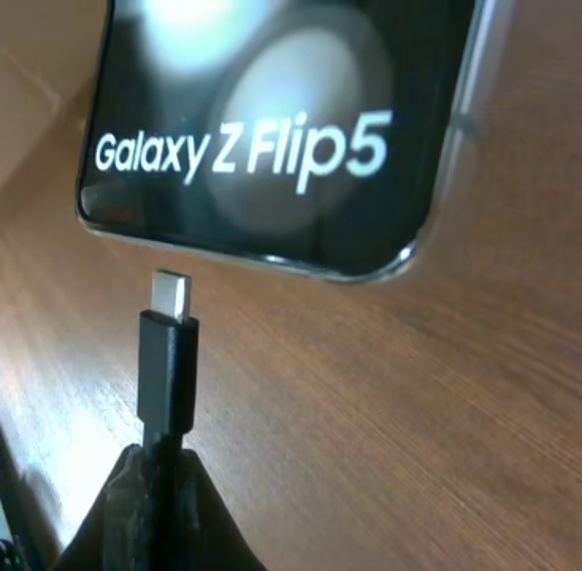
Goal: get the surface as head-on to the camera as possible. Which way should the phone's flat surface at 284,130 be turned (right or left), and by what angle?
turn it right by 38 degrees

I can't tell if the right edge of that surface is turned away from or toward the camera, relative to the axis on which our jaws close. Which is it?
toward

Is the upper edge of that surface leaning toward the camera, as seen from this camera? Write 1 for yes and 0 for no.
0

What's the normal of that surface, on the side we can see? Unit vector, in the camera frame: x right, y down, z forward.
[-0.57, -0.10, -0.82]

